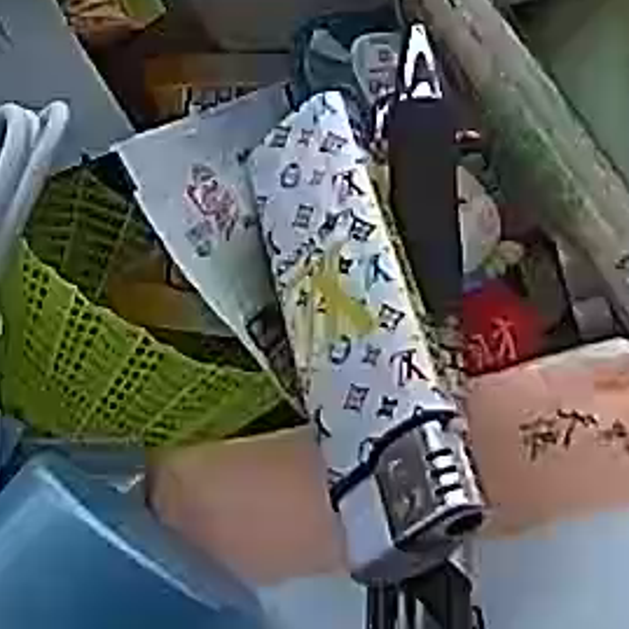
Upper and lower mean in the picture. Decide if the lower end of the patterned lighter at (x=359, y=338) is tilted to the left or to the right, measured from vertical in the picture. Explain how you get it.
Ends: lower (x=430, y=572); upper (x=290, y=102)
Result: right
